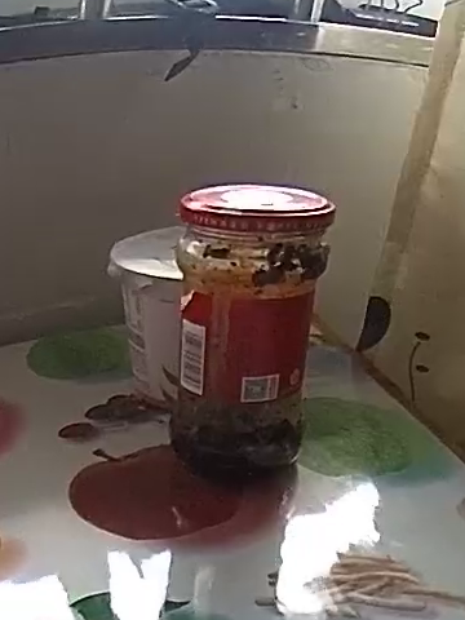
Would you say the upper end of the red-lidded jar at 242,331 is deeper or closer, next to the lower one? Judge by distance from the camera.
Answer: closer
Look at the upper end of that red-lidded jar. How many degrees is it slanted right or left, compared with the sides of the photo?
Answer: 3 degrees right
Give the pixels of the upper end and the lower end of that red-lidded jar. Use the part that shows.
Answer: 253,184 and 237,480
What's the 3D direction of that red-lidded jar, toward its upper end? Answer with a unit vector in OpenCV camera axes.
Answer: [0.02, -0.95, -0.32]
